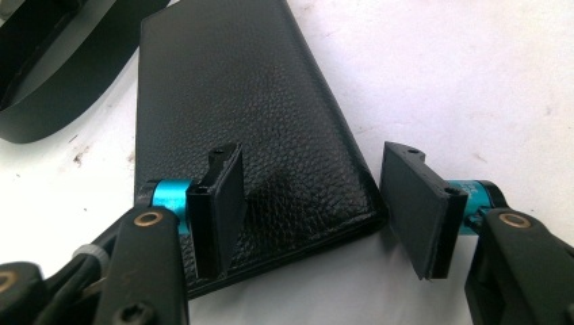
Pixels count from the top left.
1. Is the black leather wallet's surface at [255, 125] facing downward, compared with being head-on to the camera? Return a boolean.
False
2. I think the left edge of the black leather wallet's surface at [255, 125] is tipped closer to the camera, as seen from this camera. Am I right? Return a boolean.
False
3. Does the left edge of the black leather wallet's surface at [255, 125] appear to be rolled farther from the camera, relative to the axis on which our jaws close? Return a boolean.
True
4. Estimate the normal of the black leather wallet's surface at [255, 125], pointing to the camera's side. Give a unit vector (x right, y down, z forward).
[-0.33, -0.43, -0.84]
